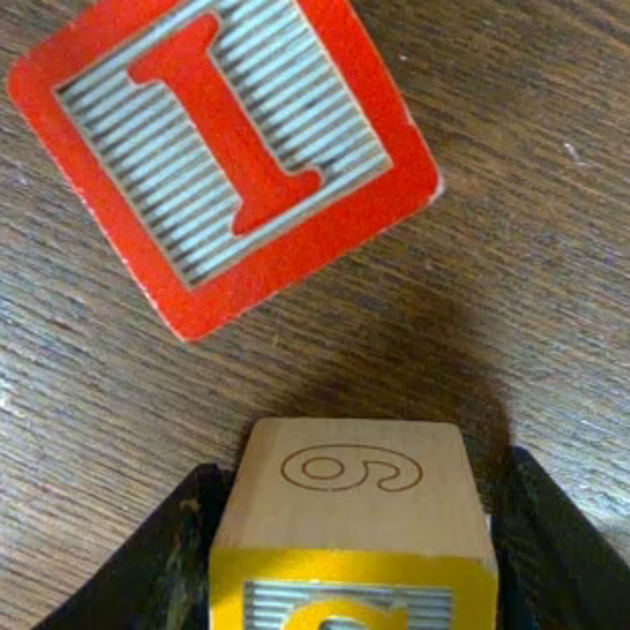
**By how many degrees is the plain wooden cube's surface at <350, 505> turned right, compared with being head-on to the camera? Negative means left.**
2

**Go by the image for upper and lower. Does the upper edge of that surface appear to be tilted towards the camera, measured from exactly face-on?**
No

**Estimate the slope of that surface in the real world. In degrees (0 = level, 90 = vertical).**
85°

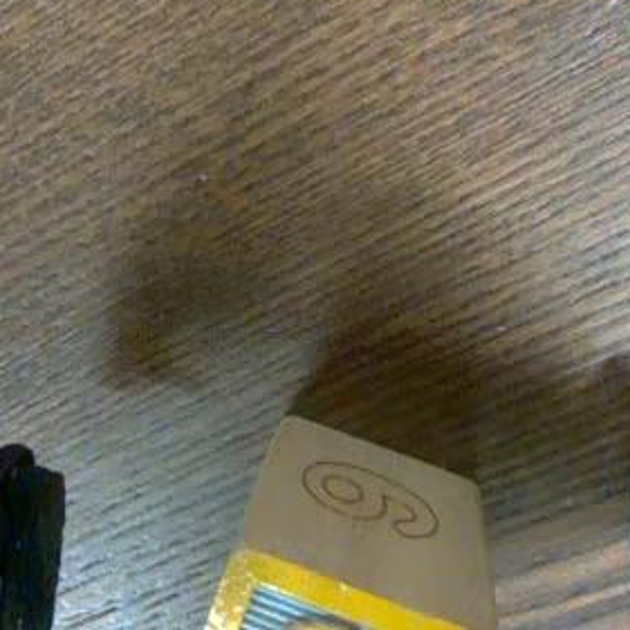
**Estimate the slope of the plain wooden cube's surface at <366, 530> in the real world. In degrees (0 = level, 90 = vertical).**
89°

